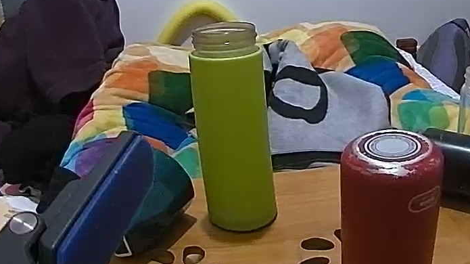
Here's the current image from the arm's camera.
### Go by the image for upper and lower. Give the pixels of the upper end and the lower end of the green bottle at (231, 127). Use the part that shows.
(224, 21) and (242, 233)

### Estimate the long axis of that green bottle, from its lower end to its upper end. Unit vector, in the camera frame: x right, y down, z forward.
(-0.06, -0.92, -0.39)

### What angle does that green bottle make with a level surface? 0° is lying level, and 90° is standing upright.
87°.

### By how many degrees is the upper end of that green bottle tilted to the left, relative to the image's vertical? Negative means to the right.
5

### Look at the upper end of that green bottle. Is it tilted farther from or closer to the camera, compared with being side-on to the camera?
Closer.

